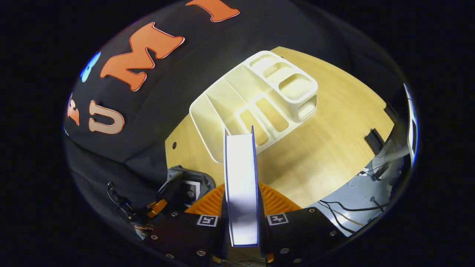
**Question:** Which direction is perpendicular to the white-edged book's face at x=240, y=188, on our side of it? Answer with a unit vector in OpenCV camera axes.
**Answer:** x=-0.06, y=-0.40, z=-0.91

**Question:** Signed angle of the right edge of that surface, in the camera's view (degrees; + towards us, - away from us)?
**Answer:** 2

